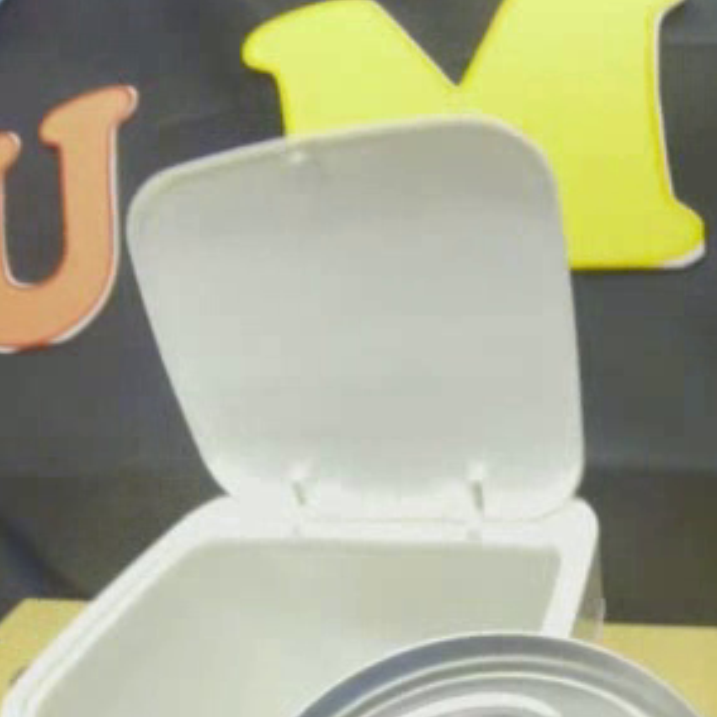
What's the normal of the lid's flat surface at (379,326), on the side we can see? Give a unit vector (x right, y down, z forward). x=-0.37, y=0.36, z=-0.86
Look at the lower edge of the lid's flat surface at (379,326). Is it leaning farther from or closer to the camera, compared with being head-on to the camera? Farther.
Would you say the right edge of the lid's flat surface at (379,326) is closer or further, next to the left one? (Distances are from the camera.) Closer.
